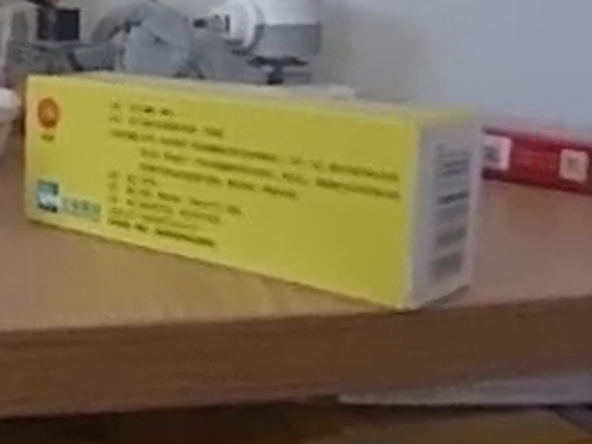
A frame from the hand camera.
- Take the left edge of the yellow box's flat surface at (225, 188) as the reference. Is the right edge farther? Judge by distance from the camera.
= no
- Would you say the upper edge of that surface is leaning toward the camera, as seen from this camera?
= yes
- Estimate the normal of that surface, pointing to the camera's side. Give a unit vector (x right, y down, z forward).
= (-0.59, 0.14, -0.79)
